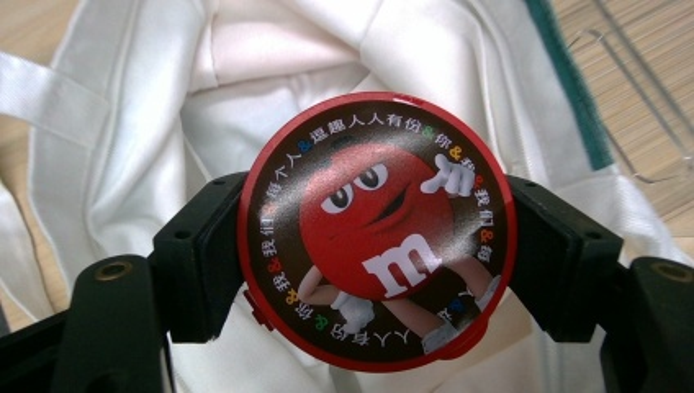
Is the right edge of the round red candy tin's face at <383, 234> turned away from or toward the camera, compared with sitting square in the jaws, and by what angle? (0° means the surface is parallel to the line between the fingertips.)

0 degrees

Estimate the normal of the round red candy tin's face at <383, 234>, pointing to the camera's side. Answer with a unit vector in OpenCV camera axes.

x=0.00, y=-0.06, z=-1.00

